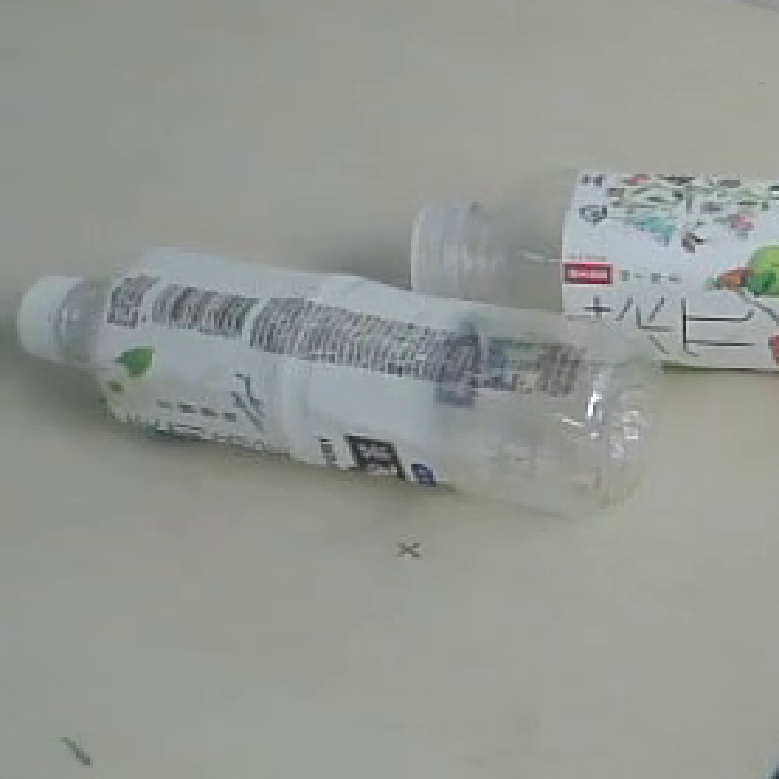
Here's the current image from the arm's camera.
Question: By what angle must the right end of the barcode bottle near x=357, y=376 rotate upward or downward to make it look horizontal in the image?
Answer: Turn it up by 11 degrees

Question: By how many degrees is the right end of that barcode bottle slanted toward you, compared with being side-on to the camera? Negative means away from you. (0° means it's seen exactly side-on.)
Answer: 30

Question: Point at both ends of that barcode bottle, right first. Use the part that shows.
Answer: x=647, y=430 and x=18, y=313

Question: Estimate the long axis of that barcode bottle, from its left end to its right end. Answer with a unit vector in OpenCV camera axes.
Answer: (0.87, 0.17, -0.46)

